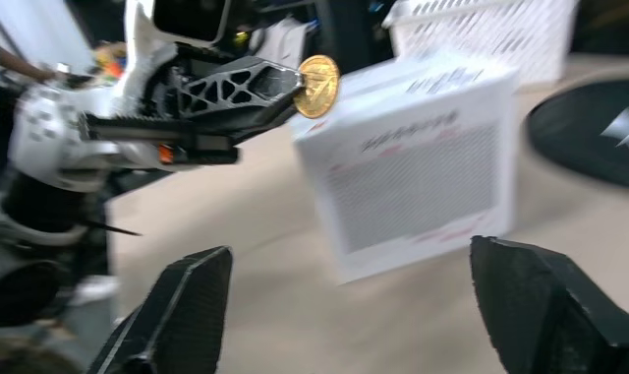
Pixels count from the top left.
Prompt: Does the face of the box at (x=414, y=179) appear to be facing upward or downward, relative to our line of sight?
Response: downward

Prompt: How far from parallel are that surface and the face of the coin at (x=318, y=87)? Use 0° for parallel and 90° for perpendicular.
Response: 35°

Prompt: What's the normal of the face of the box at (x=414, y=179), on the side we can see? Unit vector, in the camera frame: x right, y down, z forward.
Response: (0.06, 0.36, -0.93)

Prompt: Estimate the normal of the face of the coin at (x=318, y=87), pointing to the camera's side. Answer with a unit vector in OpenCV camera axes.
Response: (-0.36, -0.07, -0.93)

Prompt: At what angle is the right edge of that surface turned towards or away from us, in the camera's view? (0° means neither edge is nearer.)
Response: 21° towards us

